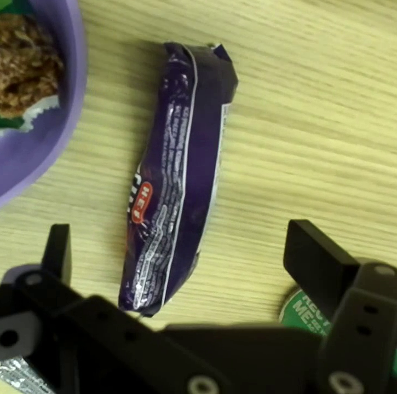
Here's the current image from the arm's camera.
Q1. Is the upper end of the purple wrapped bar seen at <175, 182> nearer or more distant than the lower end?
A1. Nearer

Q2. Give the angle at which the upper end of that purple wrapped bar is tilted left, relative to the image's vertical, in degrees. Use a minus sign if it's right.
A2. -12

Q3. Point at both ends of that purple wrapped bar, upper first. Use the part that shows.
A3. <206, 42> and <145, 316>

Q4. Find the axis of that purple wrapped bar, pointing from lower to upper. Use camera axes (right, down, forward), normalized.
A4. x=0.22, y=-0.88, z=-0.43

